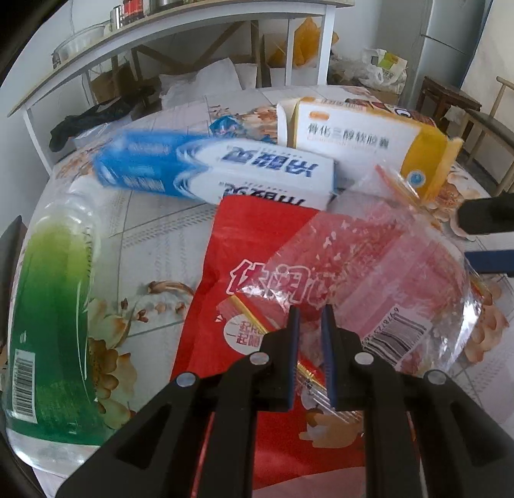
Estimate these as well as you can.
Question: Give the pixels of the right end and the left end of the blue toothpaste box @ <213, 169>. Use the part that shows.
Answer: <335, 180> and <93, 175>

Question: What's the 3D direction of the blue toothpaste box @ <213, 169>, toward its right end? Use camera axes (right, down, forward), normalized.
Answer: (0.97, 0.12, -0.21)

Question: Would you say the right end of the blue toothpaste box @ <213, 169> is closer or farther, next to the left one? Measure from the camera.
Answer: closer

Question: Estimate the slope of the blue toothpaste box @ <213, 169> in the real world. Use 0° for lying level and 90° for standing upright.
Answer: 1 degree

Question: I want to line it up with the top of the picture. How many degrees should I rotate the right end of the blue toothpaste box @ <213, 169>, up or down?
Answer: turn it up by 1 degree

